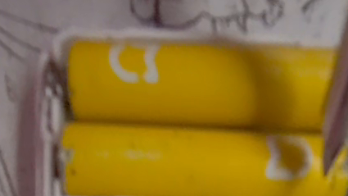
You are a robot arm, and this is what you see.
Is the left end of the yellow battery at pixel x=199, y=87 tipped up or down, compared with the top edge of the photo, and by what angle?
Up by 4 degrees
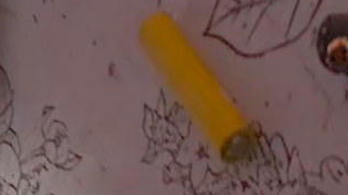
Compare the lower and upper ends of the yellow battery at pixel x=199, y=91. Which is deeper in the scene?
Upper
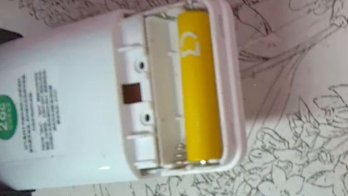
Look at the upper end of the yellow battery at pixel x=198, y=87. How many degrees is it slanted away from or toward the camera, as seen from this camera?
Away by 6 degrees
